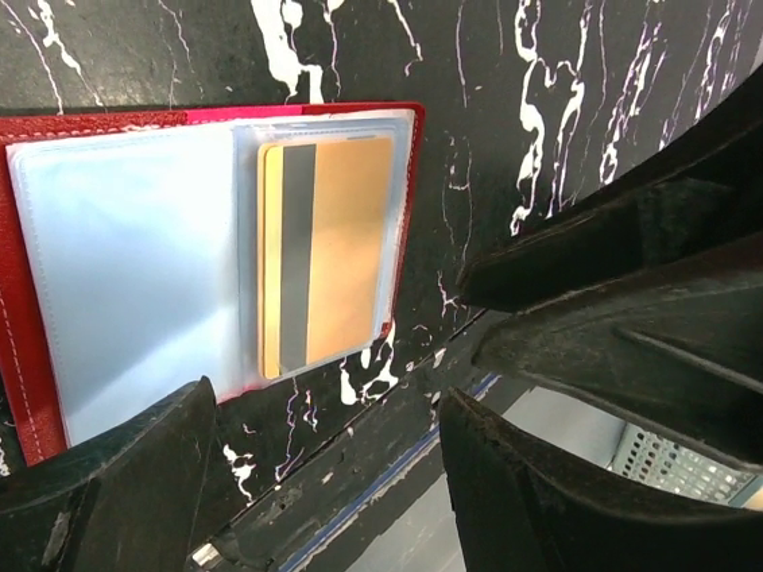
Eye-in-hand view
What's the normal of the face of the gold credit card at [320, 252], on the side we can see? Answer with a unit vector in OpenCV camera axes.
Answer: x=0.73, y=0.35, z=-0.59
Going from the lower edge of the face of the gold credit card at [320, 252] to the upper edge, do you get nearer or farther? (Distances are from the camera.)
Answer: Nearer
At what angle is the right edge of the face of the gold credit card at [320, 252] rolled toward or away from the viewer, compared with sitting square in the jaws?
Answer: Away from the viewer by 42 degrees
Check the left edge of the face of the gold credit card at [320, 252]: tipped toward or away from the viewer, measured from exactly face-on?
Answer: Toward the viewer
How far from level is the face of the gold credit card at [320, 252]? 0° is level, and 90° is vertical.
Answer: 1 degree
